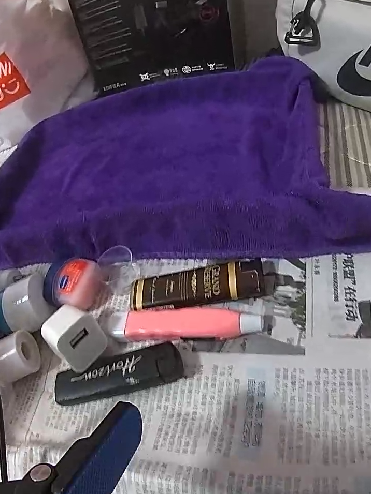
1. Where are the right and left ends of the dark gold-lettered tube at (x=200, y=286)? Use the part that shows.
(x=274, y=276) and (x=127, y=297)
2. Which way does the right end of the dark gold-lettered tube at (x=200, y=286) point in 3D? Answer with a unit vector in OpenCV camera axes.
(0.96, -0.15, -0.24)
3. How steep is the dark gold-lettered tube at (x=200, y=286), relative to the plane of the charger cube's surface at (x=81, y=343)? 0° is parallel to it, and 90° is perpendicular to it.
54°
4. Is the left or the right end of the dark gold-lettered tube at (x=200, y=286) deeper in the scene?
Left
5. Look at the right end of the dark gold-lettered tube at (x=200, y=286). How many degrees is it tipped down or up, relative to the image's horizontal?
8° up
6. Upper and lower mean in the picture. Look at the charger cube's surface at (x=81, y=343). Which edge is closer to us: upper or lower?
Upper
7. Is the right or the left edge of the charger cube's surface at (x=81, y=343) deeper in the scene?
Right
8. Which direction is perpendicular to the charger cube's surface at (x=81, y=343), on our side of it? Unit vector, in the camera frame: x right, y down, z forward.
(0.66, 0.08, -0.75)
